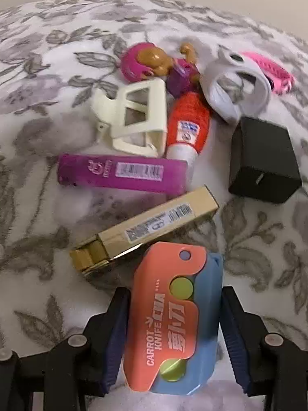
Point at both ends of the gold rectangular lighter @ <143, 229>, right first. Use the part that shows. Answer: <213, 196> and <73, 263>
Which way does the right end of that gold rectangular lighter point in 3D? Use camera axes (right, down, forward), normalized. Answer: (0.89, -0.40, 0.23)
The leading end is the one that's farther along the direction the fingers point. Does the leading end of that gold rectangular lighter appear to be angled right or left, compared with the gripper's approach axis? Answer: Right
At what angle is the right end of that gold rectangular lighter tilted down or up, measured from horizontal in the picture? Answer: 26° up
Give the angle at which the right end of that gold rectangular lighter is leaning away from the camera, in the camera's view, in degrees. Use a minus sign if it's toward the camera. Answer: 9
